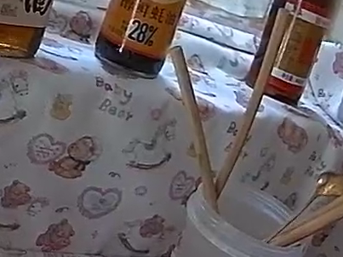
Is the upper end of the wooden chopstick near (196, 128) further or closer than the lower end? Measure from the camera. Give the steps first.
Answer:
Ends: upper (175, 45); lower (213, 212)
Axis, lower to upper (right, down, forward): [-0.24, -0.85, -0.47]
Result: closer
